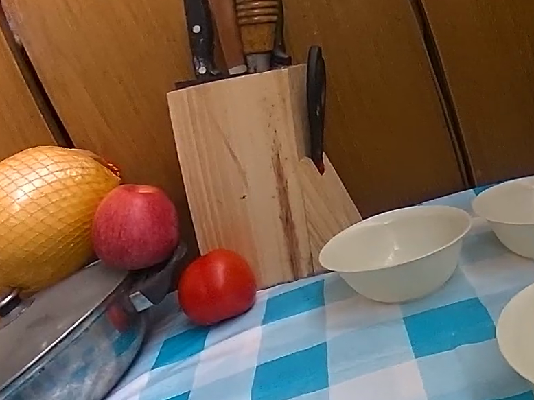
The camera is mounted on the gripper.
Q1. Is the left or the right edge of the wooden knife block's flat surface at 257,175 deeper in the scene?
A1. The left edge.

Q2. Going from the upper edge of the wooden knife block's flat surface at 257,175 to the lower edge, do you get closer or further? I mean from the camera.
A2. Further.

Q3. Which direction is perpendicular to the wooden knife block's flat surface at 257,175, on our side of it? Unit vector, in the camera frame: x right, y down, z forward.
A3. [-0.28, 0.32, -0.91]

